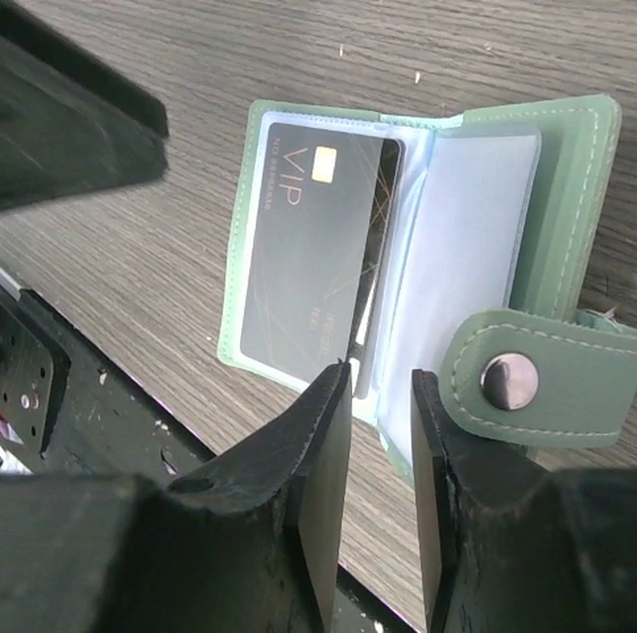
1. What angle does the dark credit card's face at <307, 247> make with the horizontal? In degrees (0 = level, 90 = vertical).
2°
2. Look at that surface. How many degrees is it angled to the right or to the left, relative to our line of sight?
Left by 41°
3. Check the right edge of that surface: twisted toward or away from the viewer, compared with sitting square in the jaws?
Toward
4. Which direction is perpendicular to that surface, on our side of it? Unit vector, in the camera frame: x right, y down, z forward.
[-0.64, 0.09, -0.76]
